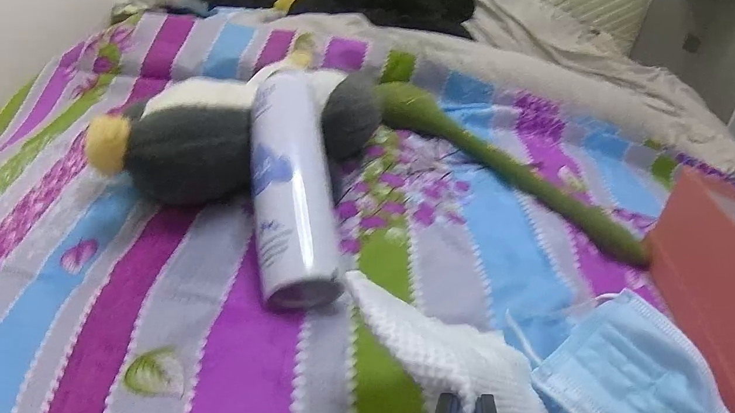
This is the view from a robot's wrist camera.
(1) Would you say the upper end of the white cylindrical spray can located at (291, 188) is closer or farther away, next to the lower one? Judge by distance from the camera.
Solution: farther away
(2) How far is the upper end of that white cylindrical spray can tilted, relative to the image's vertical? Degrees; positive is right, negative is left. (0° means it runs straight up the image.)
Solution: -5
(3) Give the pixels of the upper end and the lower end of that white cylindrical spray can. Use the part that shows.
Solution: (285, 69) and (306, 307)
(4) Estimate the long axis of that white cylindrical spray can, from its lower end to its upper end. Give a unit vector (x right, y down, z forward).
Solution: x=-0.18, y=-0.83, z=0.53
